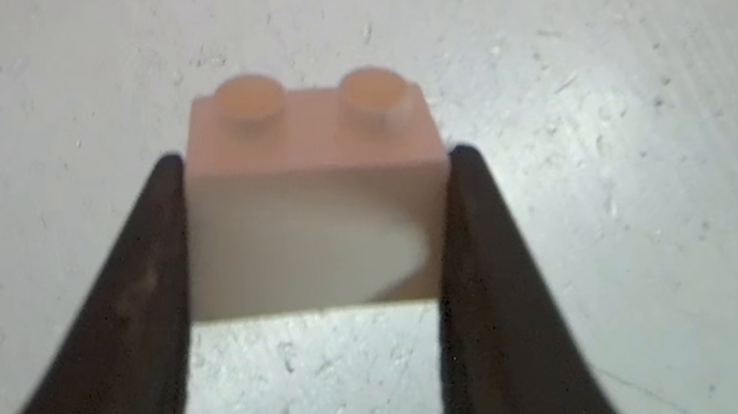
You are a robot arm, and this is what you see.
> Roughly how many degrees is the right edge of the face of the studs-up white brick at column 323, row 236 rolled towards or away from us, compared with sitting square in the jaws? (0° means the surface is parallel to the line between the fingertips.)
Away by 3 degrees.
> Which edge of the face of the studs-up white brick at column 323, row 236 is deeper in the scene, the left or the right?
Right.
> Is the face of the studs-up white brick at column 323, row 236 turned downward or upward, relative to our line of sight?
Down.
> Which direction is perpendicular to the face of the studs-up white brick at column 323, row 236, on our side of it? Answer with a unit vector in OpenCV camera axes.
(0.15, 0.65, -0.74)
